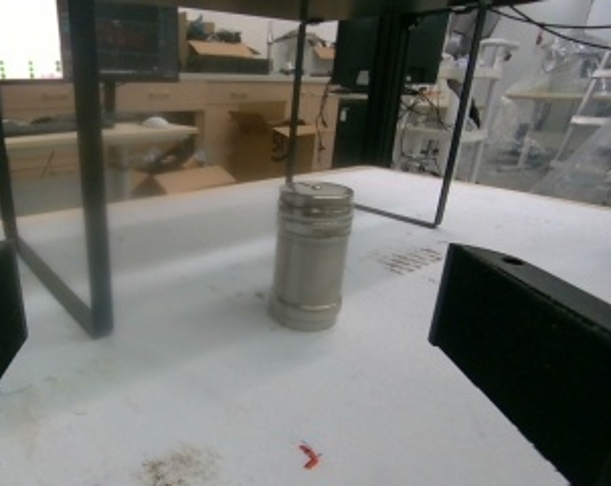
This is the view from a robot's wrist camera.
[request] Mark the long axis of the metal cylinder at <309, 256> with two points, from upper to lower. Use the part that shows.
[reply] <319, 182> and <298, 329>
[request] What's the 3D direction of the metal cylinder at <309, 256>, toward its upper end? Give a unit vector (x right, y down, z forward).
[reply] [0.12, -0.93, -0.35]
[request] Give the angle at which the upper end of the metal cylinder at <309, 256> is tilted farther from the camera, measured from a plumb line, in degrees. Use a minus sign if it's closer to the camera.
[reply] -2
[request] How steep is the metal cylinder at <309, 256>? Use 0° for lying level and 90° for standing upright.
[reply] 88 degrees.
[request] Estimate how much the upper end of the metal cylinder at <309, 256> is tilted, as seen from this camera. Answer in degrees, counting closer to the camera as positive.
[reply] 23
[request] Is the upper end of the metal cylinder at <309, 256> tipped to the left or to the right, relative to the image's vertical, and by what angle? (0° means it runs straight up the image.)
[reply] To the right by 8 degrees.
